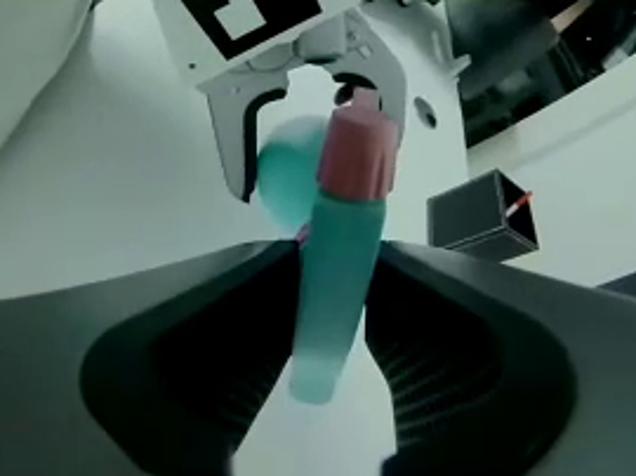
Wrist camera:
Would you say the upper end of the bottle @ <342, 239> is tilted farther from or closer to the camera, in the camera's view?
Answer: closer to the camera
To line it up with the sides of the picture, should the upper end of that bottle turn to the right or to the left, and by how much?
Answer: turn it 10 degrees to the left
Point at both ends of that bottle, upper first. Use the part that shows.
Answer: <366, 90> and <312, 403>
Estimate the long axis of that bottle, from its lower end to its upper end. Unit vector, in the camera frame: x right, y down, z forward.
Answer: [0.11, -0.81, -0.58]
